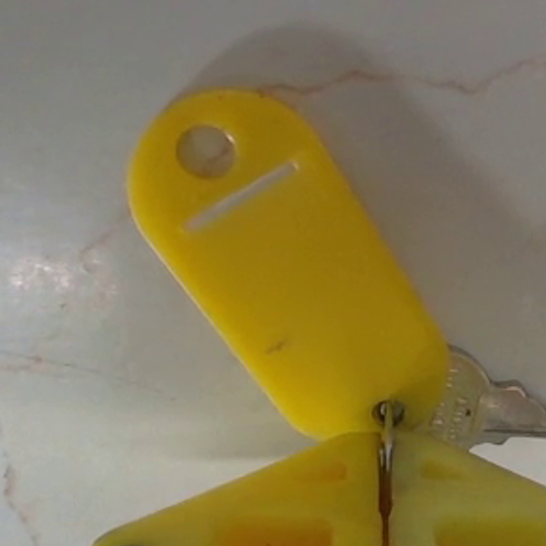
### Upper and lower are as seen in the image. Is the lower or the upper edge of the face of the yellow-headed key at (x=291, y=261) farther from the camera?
Lower.

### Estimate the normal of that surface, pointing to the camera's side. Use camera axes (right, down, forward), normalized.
(-0.03, 0.43, -0.90)

